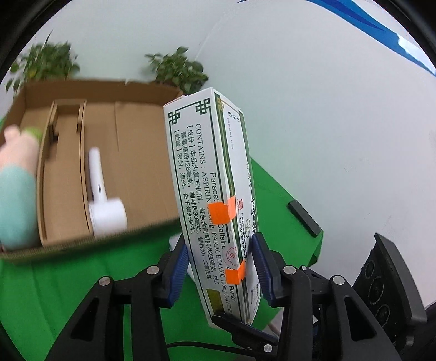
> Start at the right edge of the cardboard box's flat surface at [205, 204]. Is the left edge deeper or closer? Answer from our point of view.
Deeper.
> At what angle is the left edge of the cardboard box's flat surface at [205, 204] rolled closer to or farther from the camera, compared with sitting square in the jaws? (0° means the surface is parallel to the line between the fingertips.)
Farther from the camera by 23 degrees.
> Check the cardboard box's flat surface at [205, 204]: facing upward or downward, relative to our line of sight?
Downward.
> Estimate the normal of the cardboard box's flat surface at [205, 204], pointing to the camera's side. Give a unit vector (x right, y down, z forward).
(-0.40, 0.11, -0.91)
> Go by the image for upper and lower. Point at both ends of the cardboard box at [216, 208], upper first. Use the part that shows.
[201, 89] and [233, 327]
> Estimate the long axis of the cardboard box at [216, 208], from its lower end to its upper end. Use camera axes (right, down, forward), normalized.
(-0.12, -0.99, -0.04)
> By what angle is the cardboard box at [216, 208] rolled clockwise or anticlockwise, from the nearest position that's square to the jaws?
Anticlockwise by 8 degrees.
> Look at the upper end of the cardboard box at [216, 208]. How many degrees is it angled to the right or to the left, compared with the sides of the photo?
To the left by 8 degrees.
